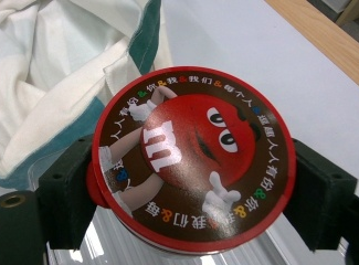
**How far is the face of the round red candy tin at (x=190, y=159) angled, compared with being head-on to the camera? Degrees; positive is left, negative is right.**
-7

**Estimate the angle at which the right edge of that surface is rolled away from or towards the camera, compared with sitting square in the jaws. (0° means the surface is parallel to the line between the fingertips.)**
Away from the camera by 1 deg.

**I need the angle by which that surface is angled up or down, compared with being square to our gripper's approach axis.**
Up by 43 deg.

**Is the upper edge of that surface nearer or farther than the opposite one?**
Farther.

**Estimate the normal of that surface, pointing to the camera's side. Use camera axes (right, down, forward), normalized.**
[0.08, -0.43, -0.90]

